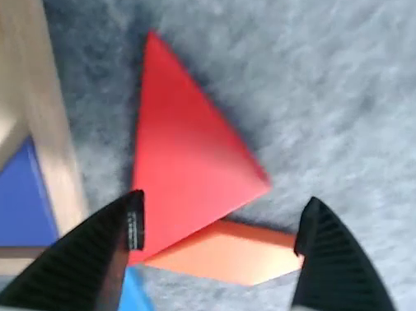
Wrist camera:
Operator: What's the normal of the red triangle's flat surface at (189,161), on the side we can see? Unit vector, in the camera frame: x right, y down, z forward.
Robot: [0.02, 0.51, -0.86]
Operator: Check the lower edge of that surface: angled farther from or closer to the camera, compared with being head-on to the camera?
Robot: farther
